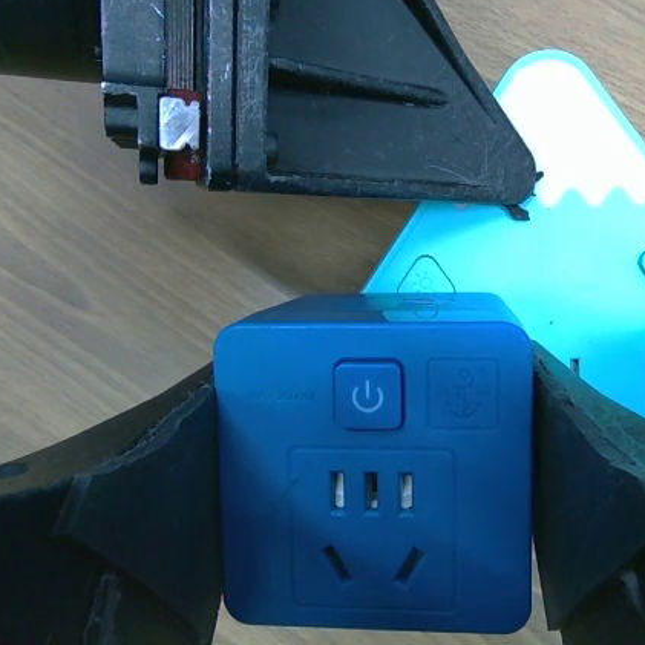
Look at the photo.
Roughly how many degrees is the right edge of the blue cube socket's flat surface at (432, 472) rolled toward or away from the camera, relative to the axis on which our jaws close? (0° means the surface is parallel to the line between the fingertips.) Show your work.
Normal (right, down, forward): [-0.19, 0.03, -0.98]
Line between the fingertips: [0.99, -0.01, -0.14]
Result: 3 degrees toward.
